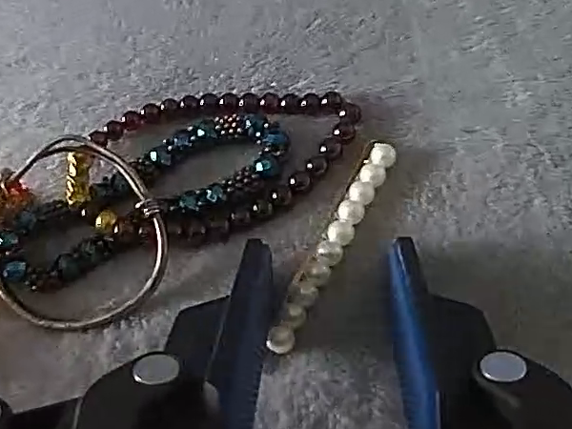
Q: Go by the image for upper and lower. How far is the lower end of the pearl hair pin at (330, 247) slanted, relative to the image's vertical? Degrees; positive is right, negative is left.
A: -30
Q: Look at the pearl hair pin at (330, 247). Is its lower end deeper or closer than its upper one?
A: Closer.
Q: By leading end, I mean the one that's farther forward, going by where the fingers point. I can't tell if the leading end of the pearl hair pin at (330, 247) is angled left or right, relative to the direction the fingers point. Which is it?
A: Right.
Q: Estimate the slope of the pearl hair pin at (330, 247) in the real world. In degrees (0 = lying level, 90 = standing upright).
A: 1 degree.
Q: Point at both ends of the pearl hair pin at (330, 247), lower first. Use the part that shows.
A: (269, 350) and (388, 143)
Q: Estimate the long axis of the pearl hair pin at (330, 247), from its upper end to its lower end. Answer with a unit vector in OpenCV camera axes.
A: [-0.50, 0.80, -0.34]
